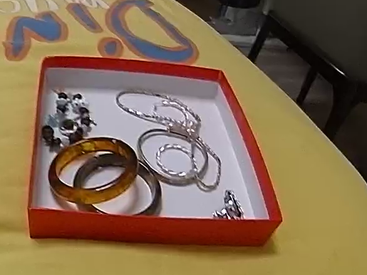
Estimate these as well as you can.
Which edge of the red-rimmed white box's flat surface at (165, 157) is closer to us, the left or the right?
The left edge
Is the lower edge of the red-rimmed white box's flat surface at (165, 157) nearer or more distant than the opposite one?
Nearer
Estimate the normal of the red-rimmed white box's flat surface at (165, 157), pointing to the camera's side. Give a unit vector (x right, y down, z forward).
(0.27, -0.74, -0.62)
